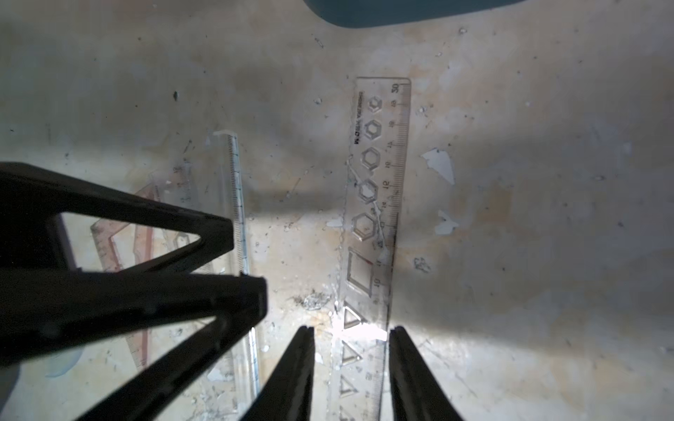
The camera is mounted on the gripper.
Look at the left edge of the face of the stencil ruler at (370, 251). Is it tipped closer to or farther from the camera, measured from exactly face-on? farther
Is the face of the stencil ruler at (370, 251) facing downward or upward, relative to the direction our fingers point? up
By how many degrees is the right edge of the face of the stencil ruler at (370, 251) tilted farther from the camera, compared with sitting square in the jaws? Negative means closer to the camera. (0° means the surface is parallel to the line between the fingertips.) -13
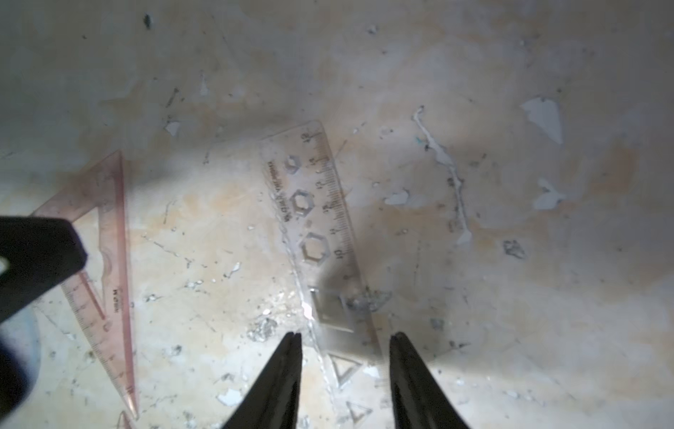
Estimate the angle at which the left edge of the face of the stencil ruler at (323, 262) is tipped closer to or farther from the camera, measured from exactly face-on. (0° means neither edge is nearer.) farther by 12°
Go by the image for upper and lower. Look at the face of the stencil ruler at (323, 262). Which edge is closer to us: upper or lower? upper
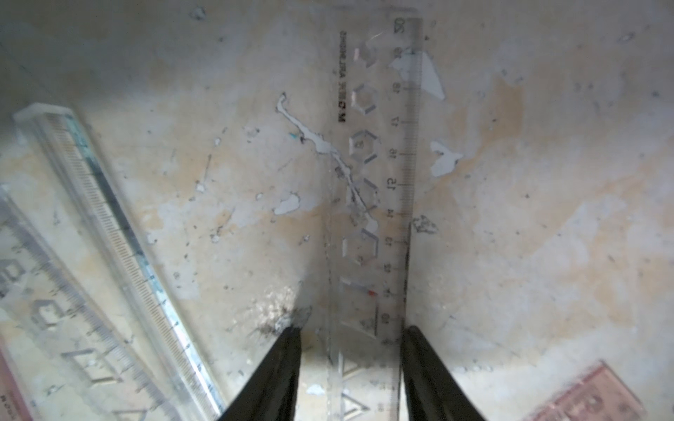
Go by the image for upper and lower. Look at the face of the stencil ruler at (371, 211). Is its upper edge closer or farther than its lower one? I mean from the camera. closer
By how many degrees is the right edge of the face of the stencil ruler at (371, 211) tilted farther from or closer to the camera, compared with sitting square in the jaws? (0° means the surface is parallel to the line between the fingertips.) closer by 1°
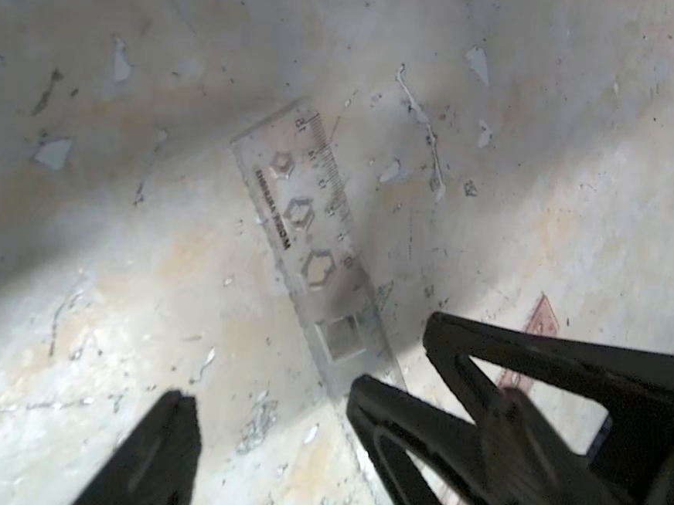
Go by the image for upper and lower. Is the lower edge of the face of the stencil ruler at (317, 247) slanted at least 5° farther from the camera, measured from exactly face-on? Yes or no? yes
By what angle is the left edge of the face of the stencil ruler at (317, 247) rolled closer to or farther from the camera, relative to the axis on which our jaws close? closer by 41°
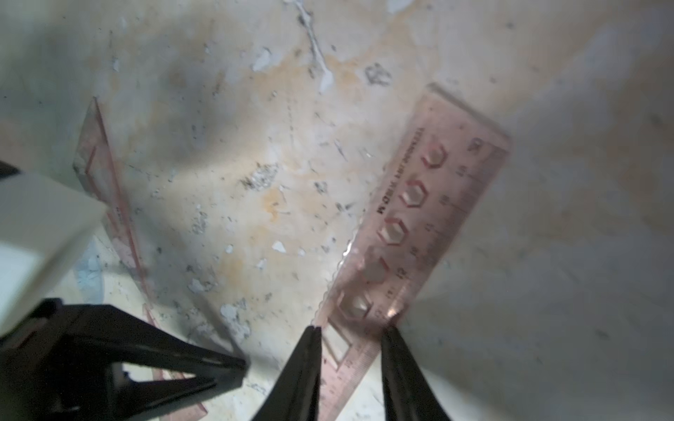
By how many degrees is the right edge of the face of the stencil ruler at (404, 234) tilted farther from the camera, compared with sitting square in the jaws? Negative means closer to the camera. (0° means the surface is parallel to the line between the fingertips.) -22
